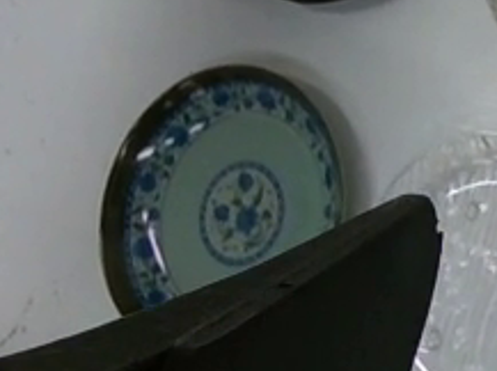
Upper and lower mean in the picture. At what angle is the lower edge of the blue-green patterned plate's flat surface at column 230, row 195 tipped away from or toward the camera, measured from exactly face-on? 7 degrees toward
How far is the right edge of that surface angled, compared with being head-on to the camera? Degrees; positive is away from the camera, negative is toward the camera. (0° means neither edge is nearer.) -44
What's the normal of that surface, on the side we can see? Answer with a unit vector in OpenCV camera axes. [-0.69, -0.09, -0.72]
